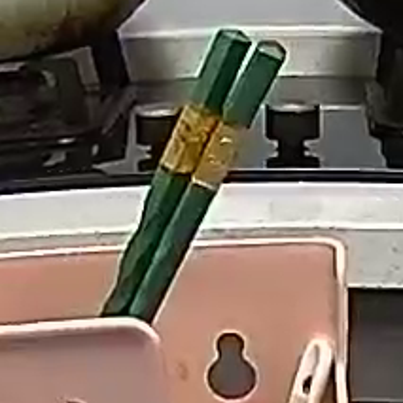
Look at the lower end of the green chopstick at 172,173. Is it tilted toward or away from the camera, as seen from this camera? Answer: Away
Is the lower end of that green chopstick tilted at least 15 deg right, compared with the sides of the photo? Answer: No
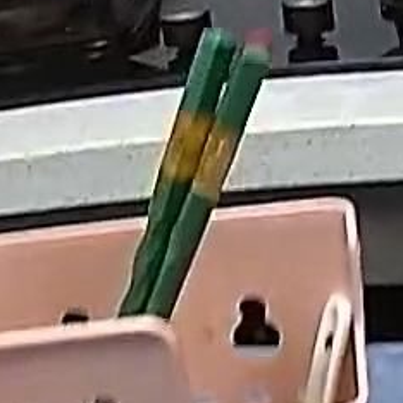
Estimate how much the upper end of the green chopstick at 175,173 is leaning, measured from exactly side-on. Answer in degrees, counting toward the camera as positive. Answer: 27
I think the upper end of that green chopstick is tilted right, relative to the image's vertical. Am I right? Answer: Yes
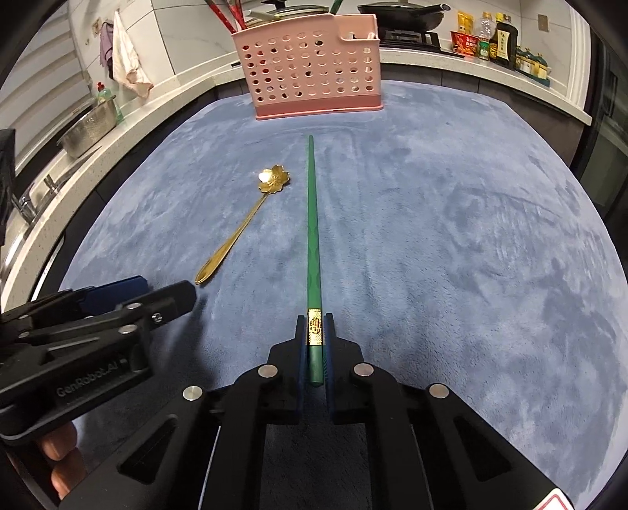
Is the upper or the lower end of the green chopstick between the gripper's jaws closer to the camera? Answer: Lower
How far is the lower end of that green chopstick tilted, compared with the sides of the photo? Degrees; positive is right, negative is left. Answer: 1
